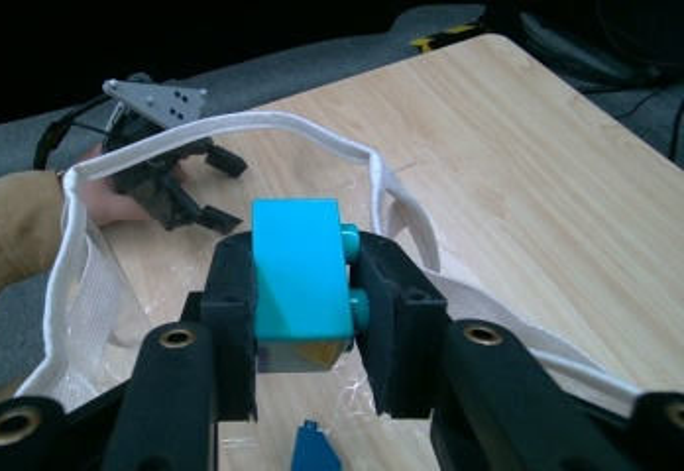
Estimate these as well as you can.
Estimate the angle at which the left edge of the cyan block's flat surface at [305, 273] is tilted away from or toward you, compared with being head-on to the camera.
toward me by 3°
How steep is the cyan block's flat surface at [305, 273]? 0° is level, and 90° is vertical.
4°
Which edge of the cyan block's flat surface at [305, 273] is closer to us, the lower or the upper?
the lower edge
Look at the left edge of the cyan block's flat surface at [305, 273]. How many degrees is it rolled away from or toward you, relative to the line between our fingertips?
away from me by 2°
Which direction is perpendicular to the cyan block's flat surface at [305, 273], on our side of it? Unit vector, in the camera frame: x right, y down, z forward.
x=0.12, y=-0.52, z=-0.85
